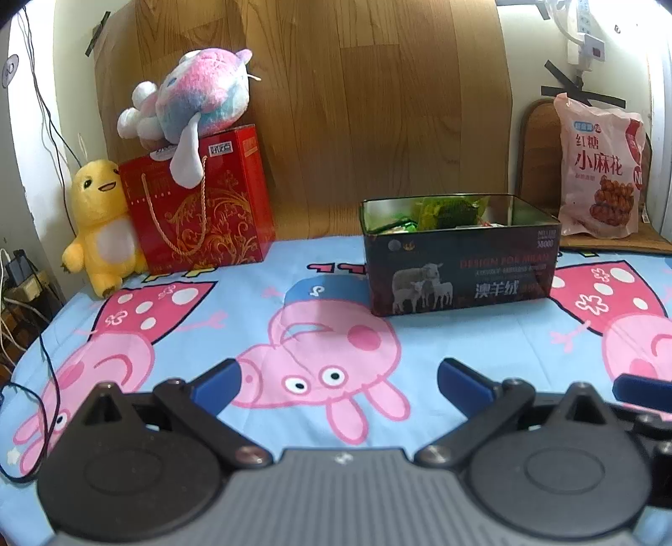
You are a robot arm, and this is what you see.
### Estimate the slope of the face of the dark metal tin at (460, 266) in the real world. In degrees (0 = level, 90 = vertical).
88°

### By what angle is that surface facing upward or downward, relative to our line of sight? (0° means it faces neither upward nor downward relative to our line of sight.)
28° downward

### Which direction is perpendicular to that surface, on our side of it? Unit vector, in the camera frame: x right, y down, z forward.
x=-0.03, y=0.46, z=-0.89

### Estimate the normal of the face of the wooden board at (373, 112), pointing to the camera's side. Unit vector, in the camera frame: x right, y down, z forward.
x=-0.10, y=0.54, z=-0.84

